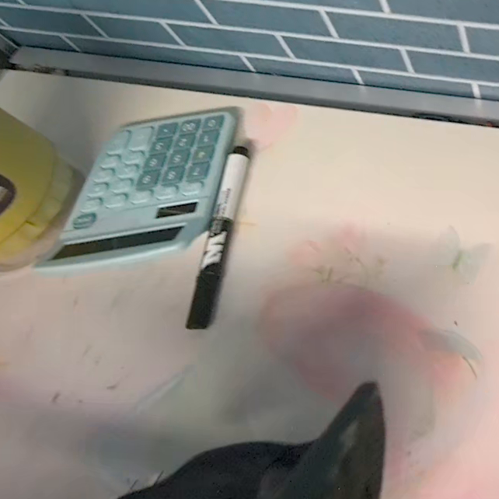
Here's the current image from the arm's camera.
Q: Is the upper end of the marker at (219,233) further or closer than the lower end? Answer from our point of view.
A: further
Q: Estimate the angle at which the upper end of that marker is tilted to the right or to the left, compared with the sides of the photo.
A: right by 13 degrees
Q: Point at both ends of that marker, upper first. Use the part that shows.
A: (240,146) and (197,329)
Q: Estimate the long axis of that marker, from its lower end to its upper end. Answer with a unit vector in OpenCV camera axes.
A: (0.14, -0.95, 0.26)
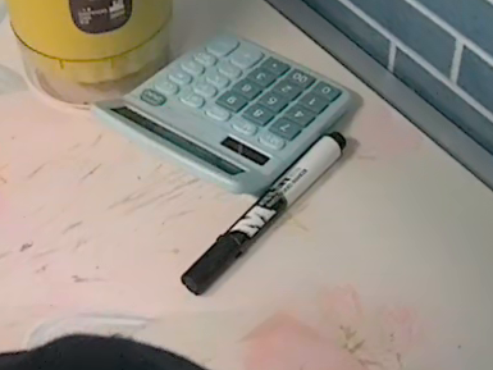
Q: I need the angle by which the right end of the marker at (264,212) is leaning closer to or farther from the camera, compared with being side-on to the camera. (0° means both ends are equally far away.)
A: farther by 26 degrees
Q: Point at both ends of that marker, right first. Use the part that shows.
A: (341,136) and (187,289)
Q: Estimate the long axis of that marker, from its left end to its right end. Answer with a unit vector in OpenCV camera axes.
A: (0.67, -0.60, 0.43)
